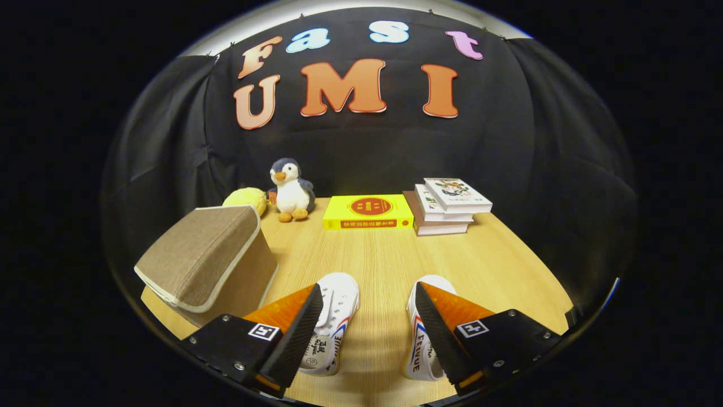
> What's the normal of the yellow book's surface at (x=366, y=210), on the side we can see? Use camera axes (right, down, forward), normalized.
(-0.03, -0.90, -0.44)
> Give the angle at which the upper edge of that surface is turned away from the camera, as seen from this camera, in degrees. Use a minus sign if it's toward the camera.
62
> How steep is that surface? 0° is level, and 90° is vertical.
1°.
